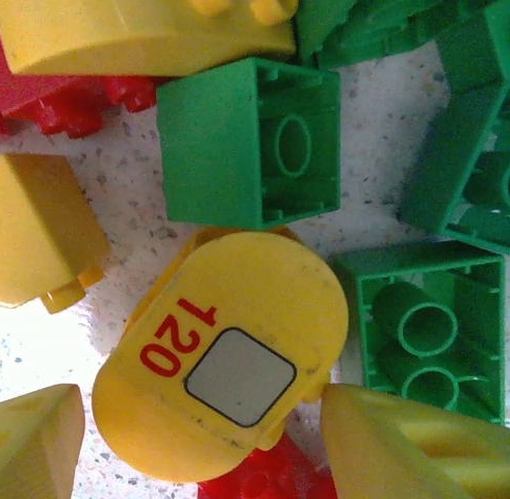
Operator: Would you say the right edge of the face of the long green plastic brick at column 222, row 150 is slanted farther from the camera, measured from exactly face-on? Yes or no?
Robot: No
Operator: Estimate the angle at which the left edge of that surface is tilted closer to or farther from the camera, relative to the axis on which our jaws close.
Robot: Farther by 46°
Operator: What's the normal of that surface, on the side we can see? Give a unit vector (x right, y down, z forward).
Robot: [-0.63, 0.22, -0.75]
